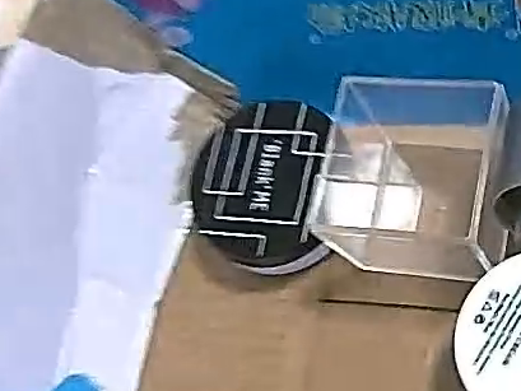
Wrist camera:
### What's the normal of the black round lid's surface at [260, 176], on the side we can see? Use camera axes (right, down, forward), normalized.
x=-0.34, y=-0.34, z=-0.88

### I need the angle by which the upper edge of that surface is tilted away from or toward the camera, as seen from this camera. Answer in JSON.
{"direction": "away", "degrees": 23}

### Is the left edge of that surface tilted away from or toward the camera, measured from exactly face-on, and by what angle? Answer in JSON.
{"direction": "away", "degrees": 22}

